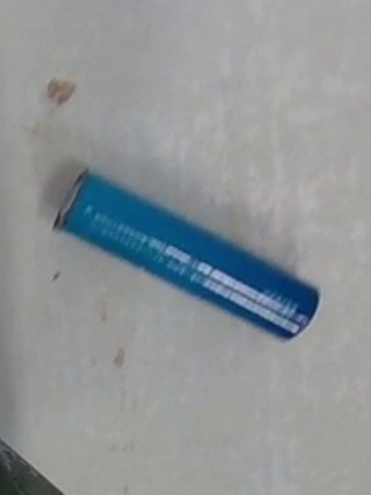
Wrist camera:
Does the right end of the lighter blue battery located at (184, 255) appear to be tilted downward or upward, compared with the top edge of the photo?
Down
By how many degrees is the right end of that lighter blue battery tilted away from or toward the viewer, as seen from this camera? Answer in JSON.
{"direction": "away", "degrees": 17}
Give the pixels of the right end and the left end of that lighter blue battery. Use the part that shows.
(311, 321) and (66, 194)
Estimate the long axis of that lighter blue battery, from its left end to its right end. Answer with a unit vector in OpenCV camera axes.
(0.84, 0.47, 0.28)
